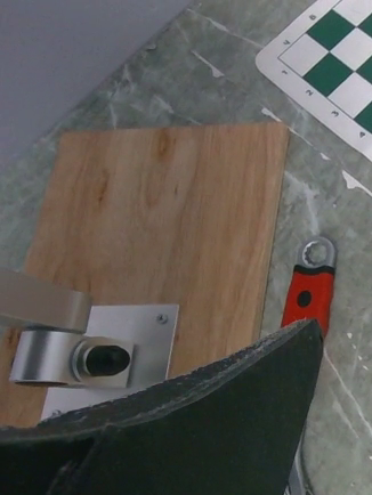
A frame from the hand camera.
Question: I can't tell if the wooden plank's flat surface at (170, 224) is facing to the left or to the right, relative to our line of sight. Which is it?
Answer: To the left.

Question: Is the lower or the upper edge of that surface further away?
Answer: The upper edge.

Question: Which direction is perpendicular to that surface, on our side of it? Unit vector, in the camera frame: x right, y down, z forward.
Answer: x=-0.57, y=-0.34, z=-0.75

